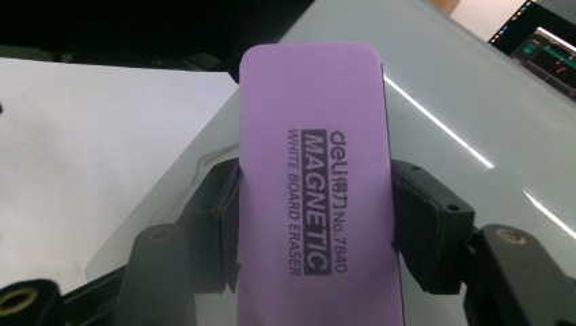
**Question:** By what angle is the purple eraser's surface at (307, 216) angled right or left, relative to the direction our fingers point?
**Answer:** 4 degrees left

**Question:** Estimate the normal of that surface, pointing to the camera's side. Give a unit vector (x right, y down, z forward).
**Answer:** [-0.05, -0.18, -0.98]

